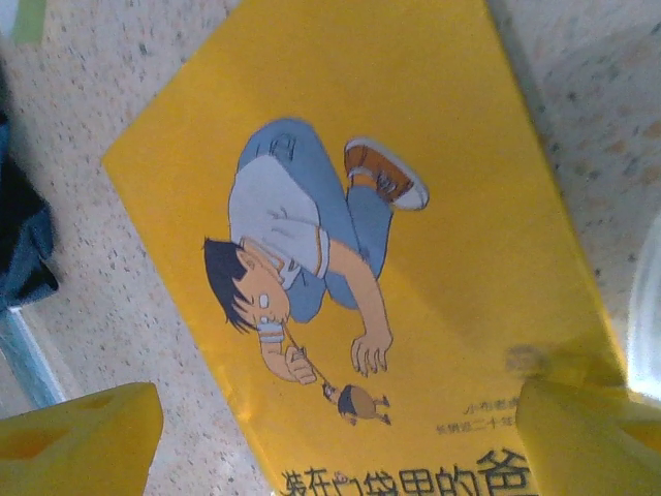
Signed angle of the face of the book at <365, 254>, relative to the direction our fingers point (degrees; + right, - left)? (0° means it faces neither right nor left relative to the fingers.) -31
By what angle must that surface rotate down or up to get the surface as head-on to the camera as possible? Turn it 21 degrees up
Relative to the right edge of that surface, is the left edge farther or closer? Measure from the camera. Farther
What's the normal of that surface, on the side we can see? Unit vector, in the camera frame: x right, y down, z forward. x=-0.52, y=0.30, z=-0.80
